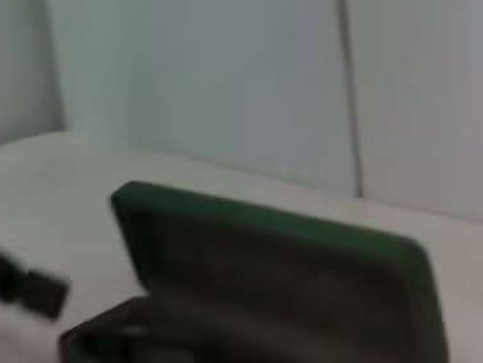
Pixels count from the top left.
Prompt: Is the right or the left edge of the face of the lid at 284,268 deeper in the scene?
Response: left

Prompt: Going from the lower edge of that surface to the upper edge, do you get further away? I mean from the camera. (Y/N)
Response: N

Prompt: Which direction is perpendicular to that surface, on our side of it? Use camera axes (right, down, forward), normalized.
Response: x=-0.53, y=0.53, z=-0.66

